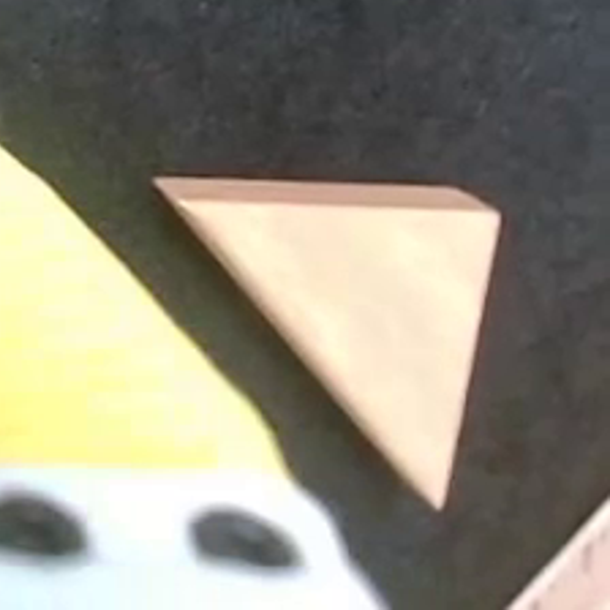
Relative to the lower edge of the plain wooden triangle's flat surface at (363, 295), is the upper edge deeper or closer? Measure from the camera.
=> closer
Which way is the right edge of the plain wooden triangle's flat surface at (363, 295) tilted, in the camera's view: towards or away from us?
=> away
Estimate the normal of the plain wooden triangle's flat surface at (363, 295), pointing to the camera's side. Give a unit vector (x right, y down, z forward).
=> [0.40, 0.46, -0.79]
